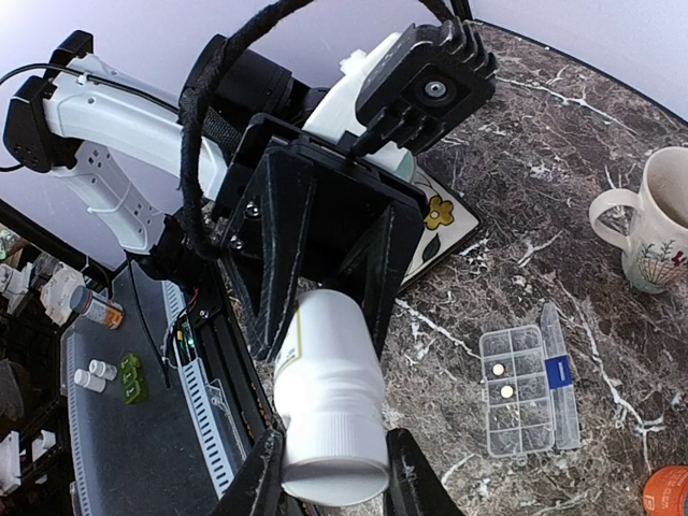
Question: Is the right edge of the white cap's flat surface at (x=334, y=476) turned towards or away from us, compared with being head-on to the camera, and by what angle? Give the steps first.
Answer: Normal (right, down, forward): x=0.03, y=0.39, z=-0.92
Result: away from us by 1°

